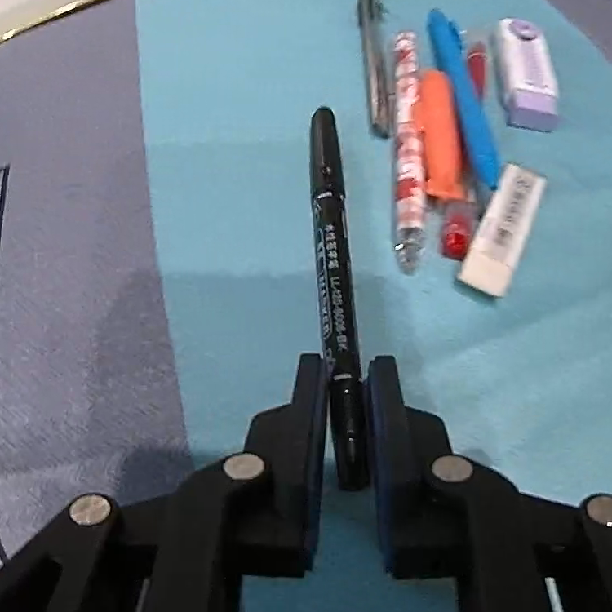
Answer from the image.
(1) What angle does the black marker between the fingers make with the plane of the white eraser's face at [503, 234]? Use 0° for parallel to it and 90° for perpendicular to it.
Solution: 4 degrees
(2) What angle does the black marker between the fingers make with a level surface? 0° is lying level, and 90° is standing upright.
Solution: 1 degree
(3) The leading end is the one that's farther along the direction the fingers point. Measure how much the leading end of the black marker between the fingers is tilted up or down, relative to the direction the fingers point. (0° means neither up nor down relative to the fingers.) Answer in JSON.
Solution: {"direction": "up", "degrees": 40}
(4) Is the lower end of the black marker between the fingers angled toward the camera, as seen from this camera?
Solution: yes
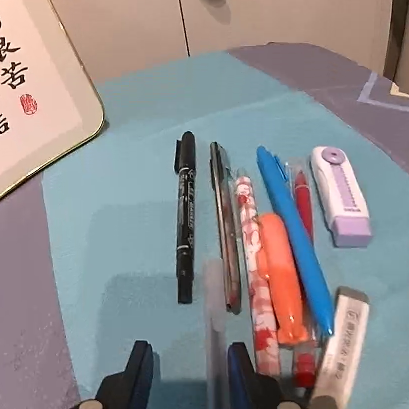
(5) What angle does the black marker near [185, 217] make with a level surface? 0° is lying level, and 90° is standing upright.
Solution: 2 degrees
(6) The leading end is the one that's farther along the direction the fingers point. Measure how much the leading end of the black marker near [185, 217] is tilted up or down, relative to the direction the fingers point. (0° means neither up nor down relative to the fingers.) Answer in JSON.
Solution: {"direction": "up", "degrees": 45}
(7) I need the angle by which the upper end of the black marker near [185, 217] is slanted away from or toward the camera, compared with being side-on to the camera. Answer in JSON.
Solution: {"direction": "away", "degrees": 45}
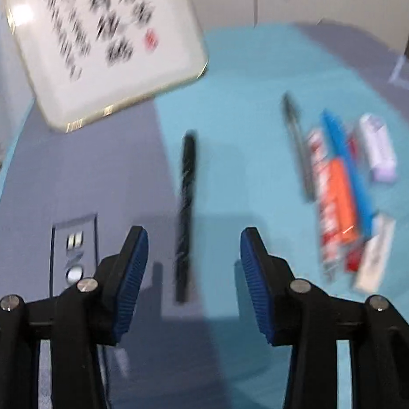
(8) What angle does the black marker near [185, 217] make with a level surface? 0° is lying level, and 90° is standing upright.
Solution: 2 degrees
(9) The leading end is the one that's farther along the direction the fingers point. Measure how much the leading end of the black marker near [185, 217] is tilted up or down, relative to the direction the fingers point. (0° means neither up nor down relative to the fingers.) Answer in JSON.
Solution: {"direction": "up", "degrees": 35}
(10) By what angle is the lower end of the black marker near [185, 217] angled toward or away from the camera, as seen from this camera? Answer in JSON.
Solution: {"direction": "toward", "degrees": 32}
